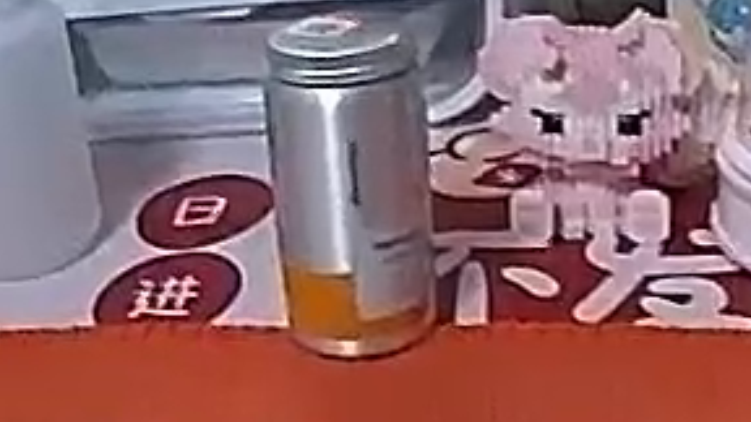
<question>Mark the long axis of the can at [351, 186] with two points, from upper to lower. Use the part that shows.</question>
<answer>[333, 17] and [369, 357]</answer>
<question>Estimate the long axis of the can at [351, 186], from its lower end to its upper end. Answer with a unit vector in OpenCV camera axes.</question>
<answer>[-0.10, -0.93, -0.36]</answer>
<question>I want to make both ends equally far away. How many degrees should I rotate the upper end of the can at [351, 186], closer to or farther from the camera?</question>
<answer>Turn it 20° farther from the camera</answer>
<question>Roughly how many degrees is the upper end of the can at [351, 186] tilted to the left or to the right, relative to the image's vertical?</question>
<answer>6° left</answer>
